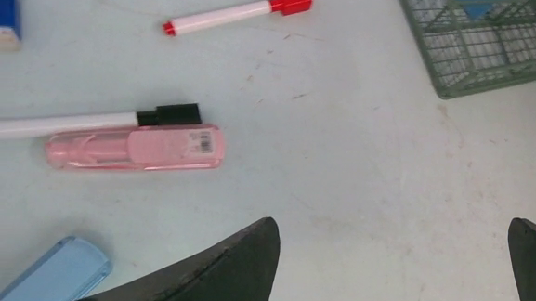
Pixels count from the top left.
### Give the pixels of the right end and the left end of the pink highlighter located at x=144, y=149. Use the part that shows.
x=224, y=148 and x=45, y=150

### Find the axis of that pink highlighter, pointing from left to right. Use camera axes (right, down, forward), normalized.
(0.99, -0.02, 0.14)

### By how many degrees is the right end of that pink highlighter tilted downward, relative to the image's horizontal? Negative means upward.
-1

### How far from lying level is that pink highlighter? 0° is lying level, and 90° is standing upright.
2 deg

